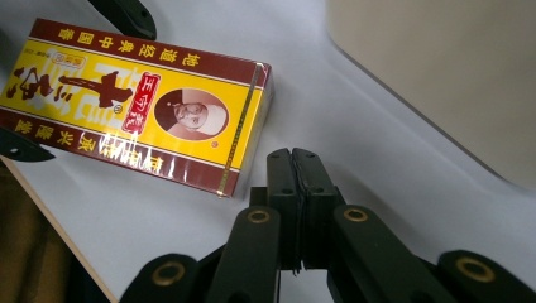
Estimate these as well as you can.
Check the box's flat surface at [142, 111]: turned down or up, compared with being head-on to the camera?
Up.
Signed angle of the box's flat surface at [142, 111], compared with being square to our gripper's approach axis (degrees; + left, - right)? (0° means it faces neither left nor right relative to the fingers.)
6
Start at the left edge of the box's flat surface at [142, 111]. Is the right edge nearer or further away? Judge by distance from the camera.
Nearer.
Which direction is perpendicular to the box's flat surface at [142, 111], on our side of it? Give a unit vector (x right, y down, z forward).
x=-0.08, y=-0.19, z=-0.98
